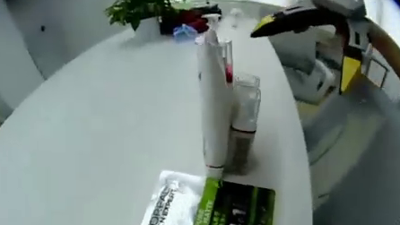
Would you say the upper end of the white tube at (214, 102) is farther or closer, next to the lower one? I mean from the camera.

Closer

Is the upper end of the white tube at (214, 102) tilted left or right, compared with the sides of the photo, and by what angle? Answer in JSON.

{"direction": "left", "degrees": 2}

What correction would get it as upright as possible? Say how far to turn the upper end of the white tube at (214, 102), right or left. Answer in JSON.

{"turn": "none", "degrees": 0}

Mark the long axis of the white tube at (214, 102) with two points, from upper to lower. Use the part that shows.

(208, 30) and (215, 177)

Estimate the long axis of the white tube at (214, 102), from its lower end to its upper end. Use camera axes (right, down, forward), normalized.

[-0.07, -0.77, -0.64]

